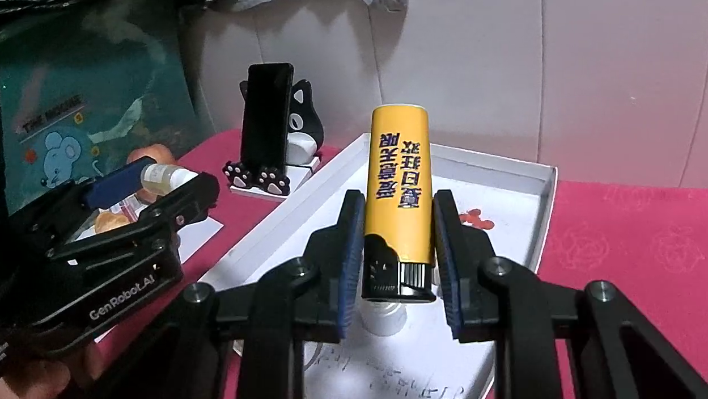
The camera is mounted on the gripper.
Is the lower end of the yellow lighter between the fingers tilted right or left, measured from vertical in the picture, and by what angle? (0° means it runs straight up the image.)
0 degrees
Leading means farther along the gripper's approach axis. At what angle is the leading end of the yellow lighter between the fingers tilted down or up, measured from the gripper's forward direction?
37 degrees up
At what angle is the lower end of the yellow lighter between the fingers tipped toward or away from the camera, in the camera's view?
24 degrees toward
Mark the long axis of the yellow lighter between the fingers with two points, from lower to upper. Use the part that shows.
(x=399, y=303) and (x=399, y=104)
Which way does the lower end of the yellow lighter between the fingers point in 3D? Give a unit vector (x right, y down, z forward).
x=-0.06, y=0.92, z=-0.38
